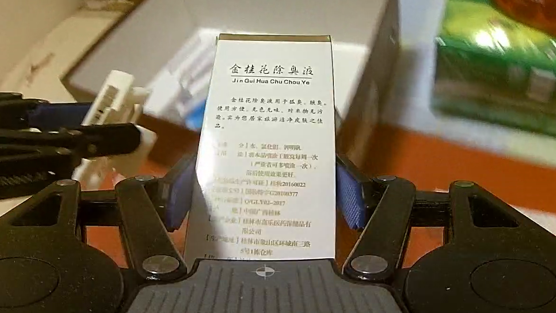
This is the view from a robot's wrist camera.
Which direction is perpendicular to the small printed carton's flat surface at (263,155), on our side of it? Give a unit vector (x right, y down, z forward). [-0.03, -0.33, -0.94]
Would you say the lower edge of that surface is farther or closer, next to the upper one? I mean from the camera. closer
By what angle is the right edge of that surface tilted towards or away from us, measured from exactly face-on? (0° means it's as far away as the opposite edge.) towards us by 4°
